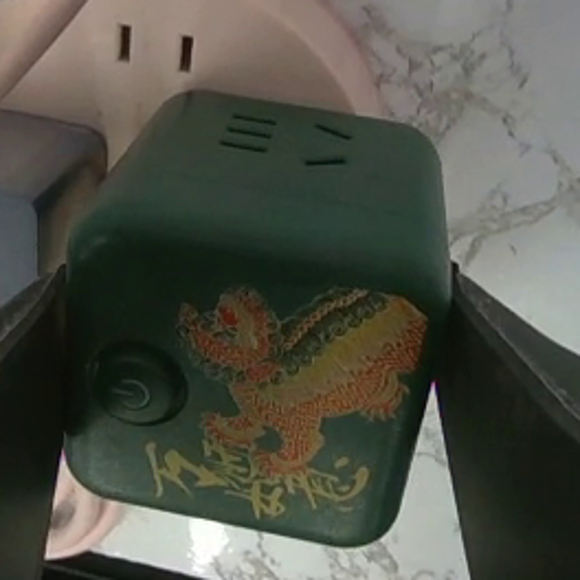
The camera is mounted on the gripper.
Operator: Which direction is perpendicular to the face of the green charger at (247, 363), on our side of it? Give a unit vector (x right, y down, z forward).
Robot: (-0.12, 0.47, -0.88)
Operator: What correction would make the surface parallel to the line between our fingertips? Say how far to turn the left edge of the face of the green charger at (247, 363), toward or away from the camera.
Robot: Turn it 8 degrees toward the camera
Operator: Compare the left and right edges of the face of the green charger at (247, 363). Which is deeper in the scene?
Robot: The left edge
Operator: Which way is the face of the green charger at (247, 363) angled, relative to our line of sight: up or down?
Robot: Down
